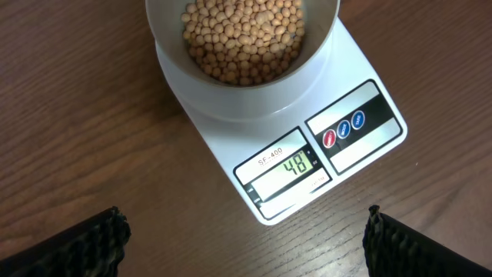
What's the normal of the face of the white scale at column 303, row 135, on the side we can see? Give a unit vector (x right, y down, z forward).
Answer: x=0.00, y=0.06, z=-1.00
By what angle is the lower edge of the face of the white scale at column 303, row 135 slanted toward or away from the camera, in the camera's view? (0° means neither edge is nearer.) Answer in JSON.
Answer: {"direction": "away", "degrees": 3}
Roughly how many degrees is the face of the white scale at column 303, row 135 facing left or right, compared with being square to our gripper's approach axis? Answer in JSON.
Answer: {"direction": "right", "degrees": 1}
